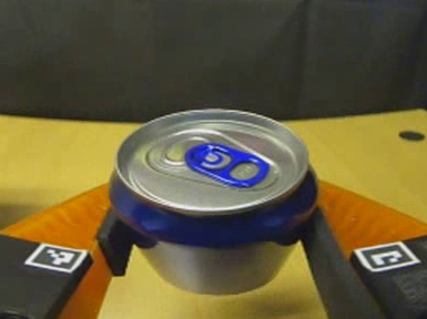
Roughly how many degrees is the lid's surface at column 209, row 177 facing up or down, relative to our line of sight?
39 deg up.
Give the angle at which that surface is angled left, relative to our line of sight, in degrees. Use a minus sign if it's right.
0
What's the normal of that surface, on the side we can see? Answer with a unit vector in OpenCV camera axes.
x=0.01, y=-0.67, z=-0.74
